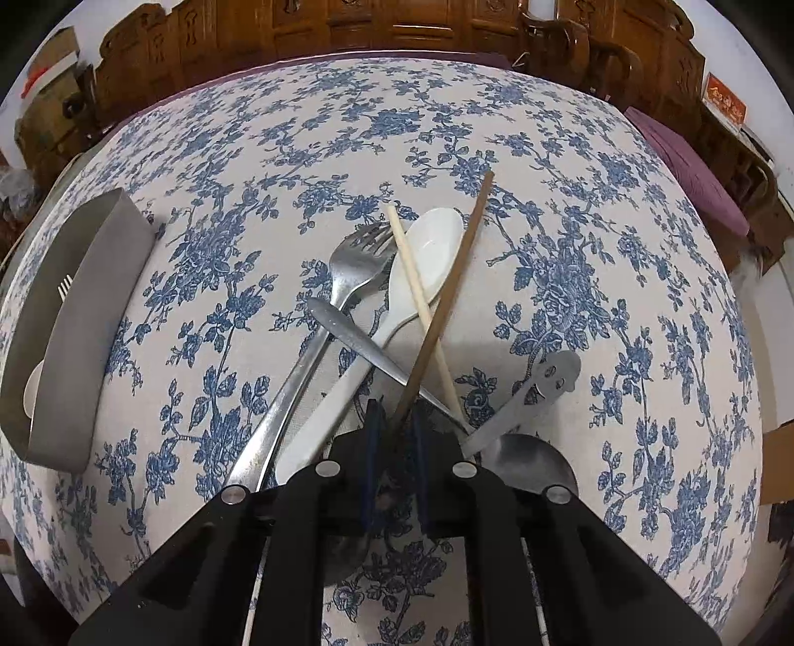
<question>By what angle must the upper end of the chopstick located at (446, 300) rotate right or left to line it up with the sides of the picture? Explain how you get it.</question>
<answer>Ends: upper (491, 171); lower (395, 429)
Result: Turn it left by 21 deg.</answer>
